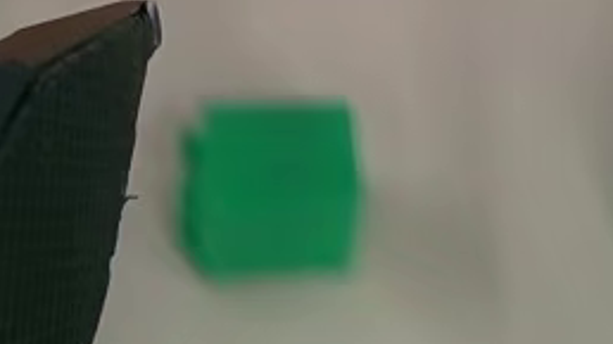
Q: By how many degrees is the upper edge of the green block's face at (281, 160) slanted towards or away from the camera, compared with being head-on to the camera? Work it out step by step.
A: Normal (right, down, forward): x=0.05, y=-0.42, z=-0.91
Result: away from the camera by 25 deg
